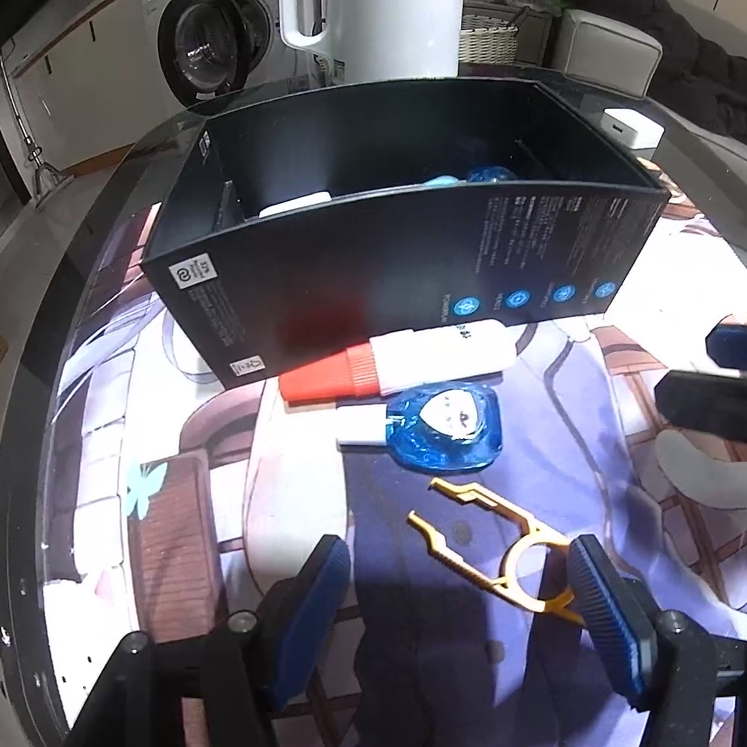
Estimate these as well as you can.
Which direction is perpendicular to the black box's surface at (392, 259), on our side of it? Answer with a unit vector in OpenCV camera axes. [0.20, 0.82, -0.54]
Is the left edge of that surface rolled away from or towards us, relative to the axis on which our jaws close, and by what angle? 17 deg towards us
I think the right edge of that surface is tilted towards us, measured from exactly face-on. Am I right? No
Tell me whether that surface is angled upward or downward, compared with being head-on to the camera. Downward
